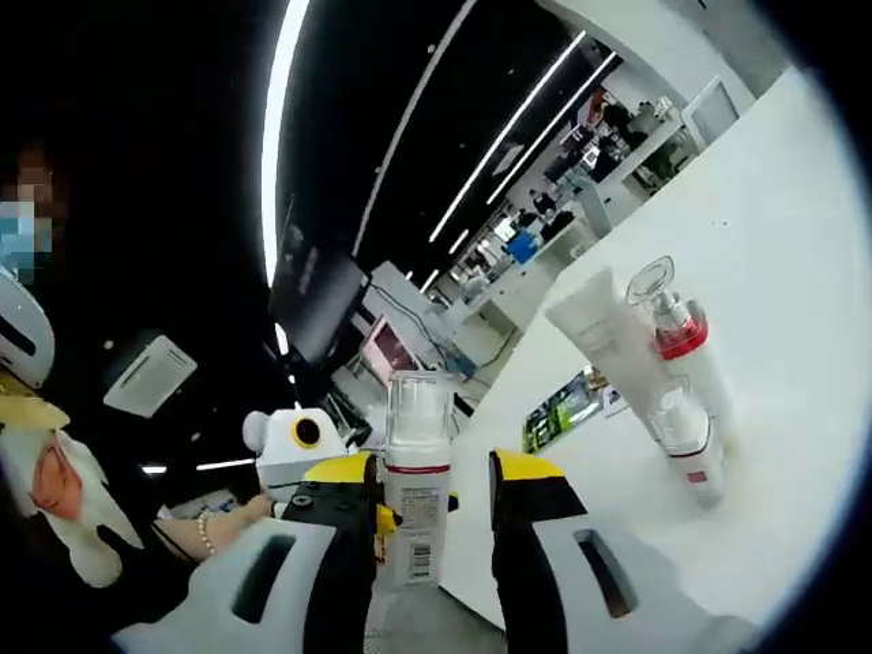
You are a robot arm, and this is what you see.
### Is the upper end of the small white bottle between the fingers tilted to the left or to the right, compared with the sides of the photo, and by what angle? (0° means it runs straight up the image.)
1° left

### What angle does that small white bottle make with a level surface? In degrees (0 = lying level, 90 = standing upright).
44°

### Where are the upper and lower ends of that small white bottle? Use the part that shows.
417,371 and 421,588

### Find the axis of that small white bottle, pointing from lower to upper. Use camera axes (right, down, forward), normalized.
x=-0.01, y=-0.99, z=0.12

